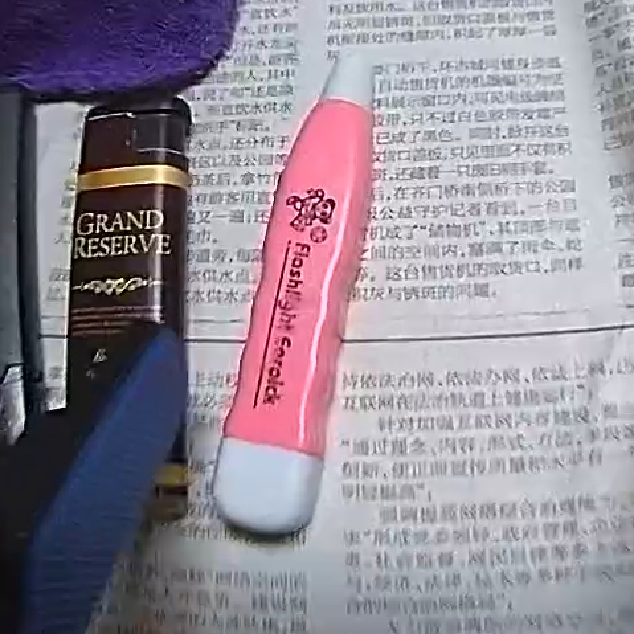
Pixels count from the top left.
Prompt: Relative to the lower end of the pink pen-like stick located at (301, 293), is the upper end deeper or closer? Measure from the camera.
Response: deeper

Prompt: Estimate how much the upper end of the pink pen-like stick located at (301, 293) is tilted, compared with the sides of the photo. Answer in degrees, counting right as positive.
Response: 12

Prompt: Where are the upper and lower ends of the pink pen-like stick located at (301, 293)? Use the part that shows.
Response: (355, 52) and (254, 533)

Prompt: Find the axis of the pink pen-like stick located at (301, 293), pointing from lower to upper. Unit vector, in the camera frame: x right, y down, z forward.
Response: (0.20, -0.95, 0.22)

